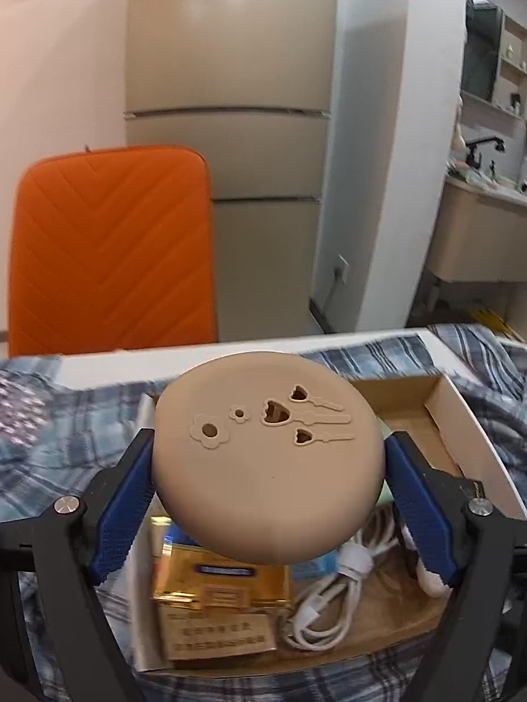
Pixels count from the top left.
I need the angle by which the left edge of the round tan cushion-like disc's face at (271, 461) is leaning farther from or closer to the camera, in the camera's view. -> 7 degrees closer.
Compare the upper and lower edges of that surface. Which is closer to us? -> Lower.
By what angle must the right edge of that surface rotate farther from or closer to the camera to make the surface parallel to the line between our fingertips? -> Turn it 5 degrees closer to the camera.
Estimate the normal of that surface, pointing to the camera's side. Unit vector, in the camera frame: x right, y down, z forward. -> [0.09, -0.70, -0.70]
